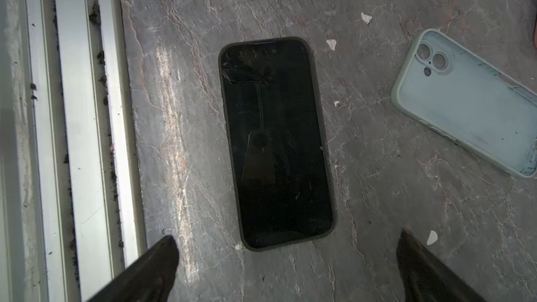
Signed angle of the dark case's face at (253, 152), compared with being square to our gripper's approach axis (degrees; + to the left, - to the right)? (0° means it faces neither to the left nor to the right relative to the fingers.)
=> -13
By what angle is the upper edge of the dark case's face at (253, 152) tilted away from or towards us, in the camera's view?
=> towards by 3 deg
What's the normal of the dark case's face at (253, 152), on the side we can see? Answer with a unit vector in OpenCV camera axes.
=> [0.13, 0.04, -0.99]
